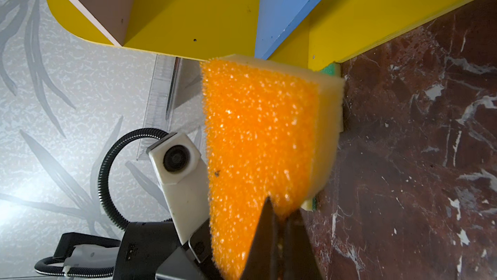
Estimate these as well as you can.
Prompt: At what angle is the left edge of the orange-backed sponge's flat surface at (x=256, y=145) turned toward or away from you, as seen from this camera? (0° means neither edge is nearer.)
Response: 49° away.

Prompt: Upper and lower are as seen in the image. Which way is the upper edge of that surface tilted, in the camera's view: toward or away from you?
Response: Toward.

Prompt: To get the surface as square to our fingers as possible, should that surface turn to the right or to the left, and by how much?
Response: Turn it 43° right.

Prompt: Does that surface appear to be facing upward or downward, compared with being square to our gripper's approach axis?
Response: Up.

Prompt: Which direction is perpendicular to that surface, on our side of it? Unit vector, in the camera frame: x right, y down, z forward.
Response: x=-0.74, y=0.30, z=-0.61

